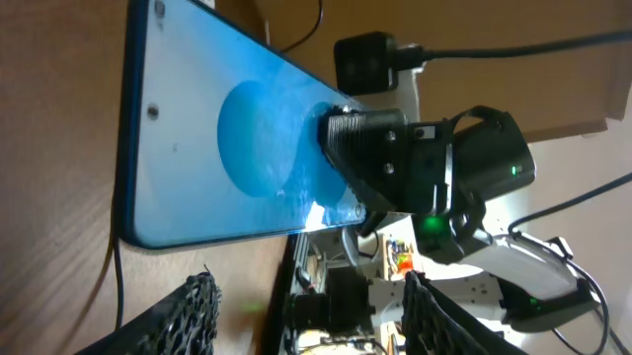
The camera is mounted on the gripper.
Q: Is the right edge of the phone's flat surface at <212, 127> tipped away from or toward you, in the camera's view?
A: away
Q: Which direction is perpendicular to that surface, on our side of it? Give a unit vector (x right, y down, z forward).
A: x=0.88, y=0.02, z=-0.48
